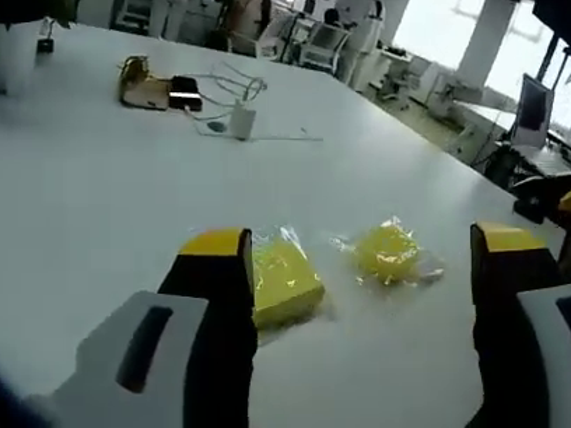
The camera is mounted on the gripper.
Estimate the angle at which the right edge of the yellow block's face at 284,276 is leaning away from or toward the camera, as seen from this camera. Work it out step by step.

Normal (right, down, forward): [0.27, -0.73, -0.63]
Result: away by 18 degrees

